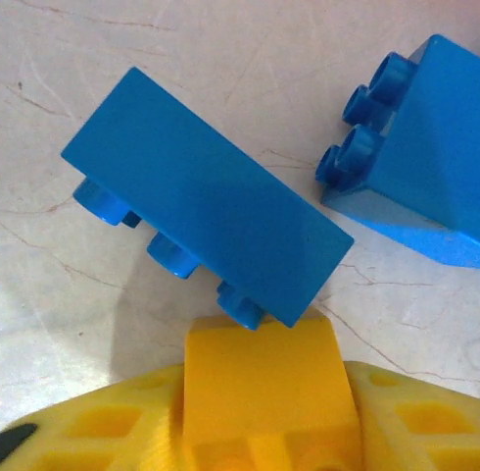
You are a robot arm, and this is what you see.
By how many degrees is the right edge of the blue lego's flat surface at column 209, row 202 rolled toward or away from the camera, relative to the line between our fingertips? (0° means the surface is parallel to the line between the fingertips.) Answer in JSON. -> {"direction": "away", "degrees": 8}
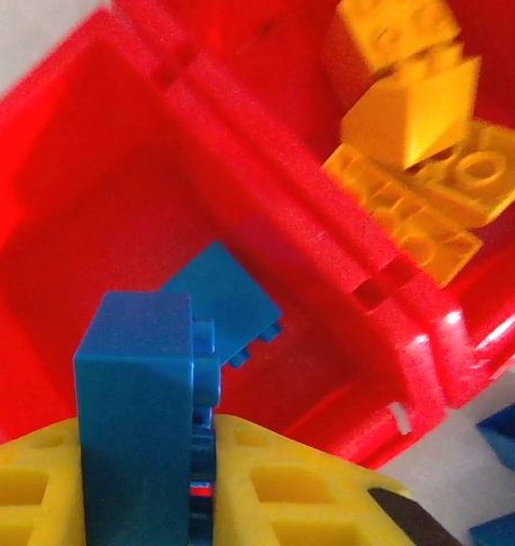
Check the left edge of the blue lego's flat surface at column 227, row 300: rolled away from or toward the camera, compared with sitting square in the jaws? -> away
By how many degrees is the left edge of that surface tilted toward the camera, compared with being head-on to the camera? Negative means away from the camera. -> 0
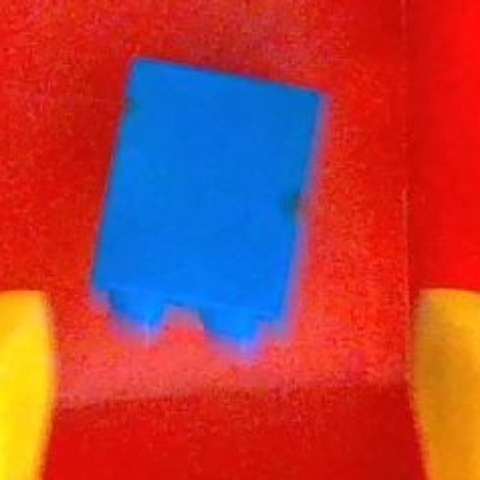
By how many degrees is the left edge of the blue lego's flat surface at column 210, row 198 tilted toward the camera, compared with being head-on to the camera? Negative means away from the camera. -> 0
